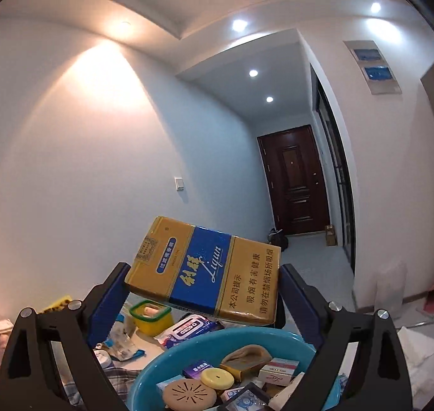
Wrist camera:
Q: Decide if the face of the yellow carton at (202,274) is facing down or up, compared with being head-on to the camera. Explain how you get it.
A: Normal (right, down, forward): (0.11, -0.70, -0.71)
Result: Up
